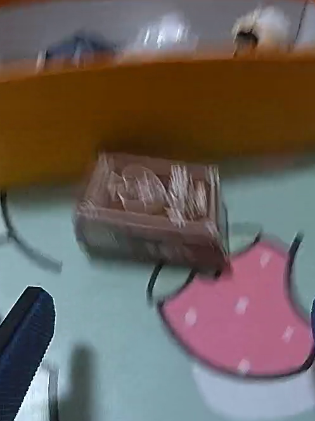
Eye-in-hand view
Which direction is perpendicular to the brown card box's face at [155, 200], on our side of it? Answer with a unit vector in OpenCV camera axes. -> x=0.05, y=-0.58, z=-0.81
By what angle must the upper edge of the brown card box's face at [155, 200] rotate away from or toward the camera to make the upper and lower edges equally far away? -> turn it 37 degrees toward the camera
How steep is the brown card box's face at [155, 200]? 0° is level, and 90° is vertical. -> 3 degrees
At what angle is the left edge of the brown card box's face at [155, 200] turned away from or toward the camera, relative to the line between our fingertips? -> 4 degrees toward
